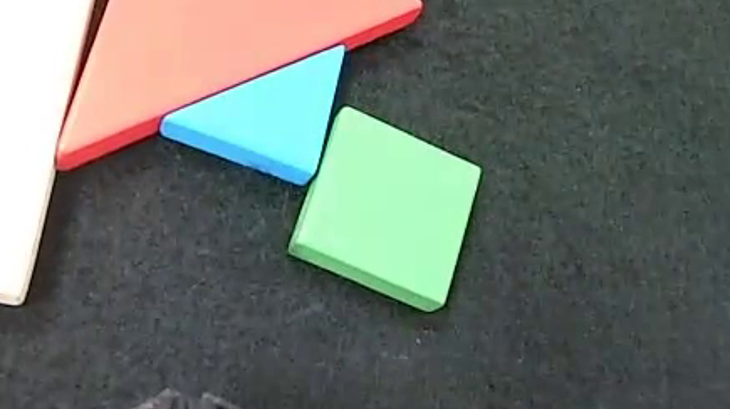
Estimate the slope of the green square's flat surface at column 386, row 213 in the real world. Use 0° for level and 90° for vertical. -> 3 degrees
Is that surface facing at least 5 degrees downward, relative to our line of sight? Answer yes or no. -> no
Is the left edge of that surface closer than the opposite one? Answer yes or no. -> yes
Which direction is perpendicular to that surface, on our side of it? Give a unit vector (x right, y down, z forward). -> (0.36, -0.37, -0.86)
